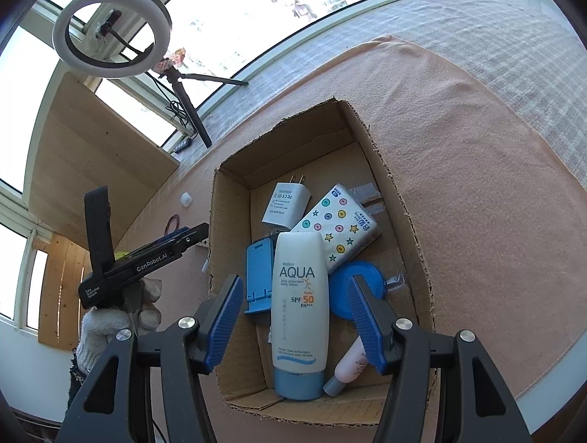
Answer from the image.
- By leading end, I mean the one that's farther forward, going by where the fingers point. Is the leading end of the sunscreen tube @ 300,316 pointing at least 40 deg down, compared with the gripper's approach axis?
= no
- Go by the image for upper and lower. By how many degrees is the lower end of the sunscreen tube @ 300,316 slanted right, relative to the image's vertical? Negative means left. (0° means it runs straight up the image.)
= 0
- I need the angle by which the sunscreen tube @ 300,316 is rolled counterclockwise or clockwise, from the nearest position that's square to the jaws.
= 0 deg
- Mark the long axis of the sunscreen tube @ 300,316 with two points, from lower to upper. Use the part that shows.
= 300,400 and 300,231
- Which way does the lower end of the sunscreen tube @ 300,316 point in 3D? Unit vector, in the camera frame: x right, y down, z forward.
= (0.00, 0.97, -0.23)
